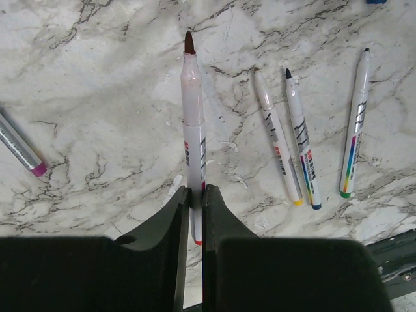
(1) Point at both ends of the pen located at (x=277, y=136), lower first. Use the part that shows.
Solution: (x=299, y=205) and (x=255, y=67)
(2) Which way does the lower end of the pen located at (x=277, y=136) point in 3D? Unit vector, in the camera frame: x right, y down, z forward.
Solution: (0.39, 0.81, 0.43)
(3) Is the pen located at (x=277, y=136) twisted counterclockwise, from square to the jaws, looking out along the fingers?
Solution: yep
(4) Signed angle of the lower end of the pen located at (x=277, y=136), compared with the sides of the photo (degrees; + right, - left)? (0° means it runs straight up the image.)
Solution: 18
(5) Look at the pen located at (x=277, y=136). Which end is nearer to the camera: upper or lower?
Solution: the upper end
